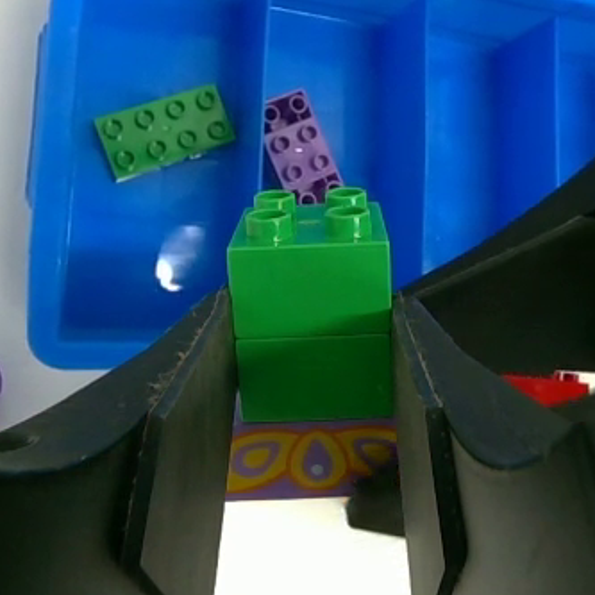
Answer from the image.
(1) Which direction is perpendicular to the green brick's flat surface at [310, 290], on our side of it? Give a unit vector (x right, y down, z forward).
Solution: (-0.04, 0.36, -0.93)
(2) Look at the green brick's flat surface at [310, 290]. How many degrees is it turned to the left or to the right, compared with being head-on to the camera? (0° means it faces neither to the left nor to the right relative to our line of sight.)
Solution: To the left by 1°.
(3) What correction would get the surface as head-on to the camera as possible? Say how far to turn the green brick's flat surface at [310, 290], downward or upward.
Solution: Turn it upward by 20°.
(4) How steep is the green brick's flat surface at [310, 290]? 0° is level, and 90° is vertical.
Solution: 29°.
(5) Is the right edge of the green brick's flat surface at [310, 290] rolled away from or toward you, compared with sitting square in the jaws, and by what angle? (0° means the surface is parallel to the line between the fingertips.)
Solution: Away from me by 1°.
